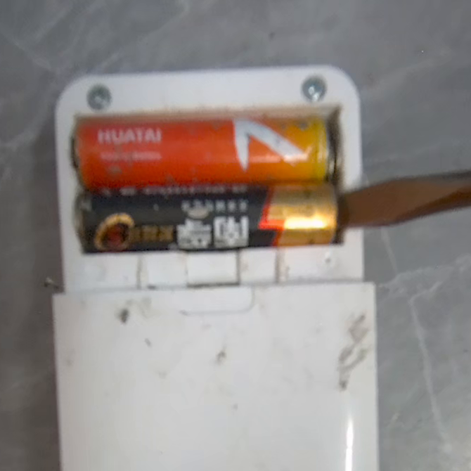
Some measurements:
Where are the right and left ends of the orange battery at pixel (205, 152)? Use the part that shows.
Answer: (335, 151) and (72, 154)
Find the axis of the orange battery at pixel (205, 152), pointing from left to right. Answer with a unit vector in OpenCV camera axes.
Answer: [1.00, -0.01, 0.02]
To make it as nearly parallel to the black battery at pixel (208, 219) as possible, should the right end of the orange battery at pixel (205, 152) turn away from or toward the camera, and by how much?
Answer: turn it 2 deg toward the camera
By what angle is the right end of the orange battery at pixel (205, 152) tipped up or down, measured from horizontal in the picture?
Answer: 1 deg up
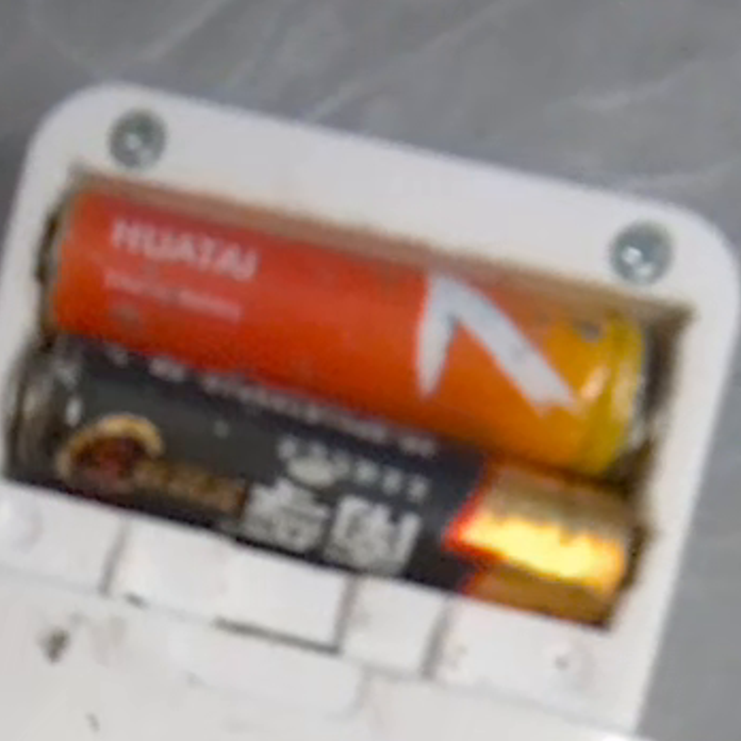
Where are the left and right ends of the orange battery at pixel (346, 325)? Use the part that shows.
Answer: (50, 242) and (652, 411)
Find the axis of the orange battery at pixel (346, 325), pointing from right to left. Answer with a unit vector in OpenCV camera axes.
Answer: [-0.96, -0.27, -0.02]
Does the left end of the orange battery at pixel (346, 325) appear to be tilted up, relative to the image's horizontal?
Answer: yes
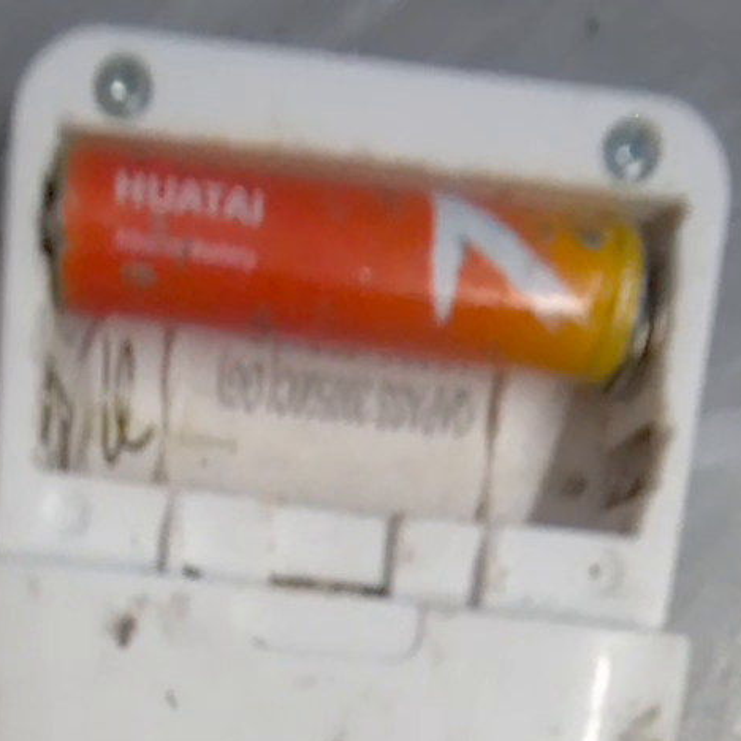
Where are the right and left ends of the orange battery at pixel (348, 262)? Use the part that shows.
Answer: (654, 311) and (48, 215)
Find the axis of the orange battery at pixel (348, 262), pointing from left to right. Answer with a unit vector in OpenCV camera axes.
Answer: [0.97, 0.15, 0.18]
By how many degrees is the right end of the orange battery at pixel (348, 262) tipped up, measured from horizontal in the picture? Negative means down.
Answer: -9
